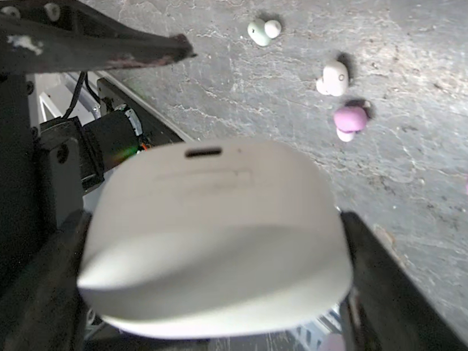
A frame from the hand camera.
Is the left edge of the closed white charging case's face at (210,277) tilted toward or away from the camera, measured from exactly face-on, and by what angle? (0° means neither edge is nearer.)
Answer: Toward by 1°
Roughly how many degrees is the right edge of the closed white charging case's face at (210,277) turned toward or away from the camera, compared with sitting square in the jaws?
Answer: Away by 1°
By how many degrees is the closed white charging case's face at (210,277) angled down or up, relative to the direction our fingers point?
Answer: Up by 14°
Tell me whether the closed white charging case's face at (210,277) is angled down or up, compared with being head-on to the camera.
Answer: Down
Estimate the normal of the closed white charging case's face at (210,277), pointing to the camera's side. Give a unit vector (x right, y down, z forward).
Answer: x=0.07, y=0.56, z=-0.82
